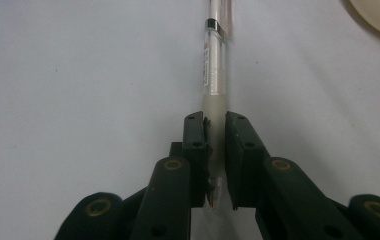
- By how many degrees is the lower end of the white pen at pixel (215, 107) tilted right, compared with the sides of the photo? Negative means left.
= 1
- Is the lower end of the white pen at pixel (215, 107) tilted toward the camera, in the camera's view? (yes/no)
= Yes
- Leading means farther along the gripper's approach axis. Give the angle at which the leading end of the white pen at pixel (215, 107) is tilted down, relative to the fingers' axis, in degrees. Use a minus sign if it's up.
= -66
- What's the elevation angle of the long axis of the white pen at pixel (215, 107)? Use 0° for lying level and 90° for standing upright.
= 6°
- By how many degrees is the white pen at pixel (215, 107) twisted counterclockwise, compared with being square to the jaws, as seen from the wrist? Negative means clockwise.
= 0
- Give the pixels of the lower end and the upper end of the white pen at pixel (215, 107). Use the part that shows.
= (216, 208) and (214, 0)
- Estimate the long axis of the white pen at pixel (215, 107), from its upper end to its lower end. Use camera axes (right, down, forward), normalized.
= (0.00, 0.99, -0.11)
